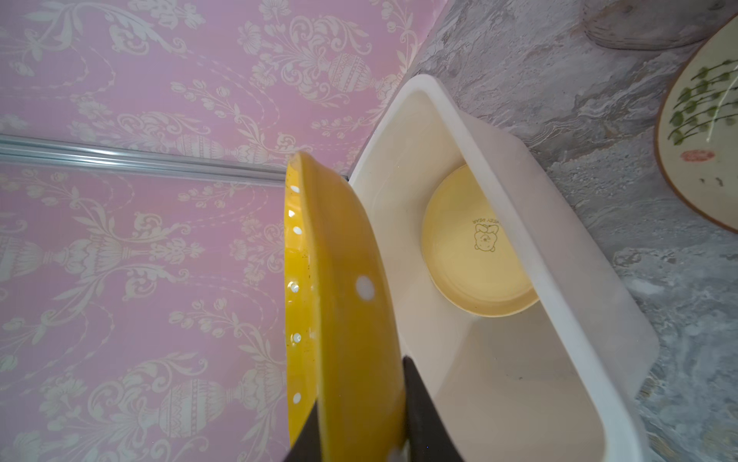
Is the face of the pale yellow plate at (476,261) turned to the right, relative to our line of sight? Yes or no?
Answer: No.
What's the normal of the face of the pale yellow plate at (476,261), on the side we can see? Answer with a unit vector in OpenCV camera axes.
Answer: (-0.76, -0.08, -0.64)
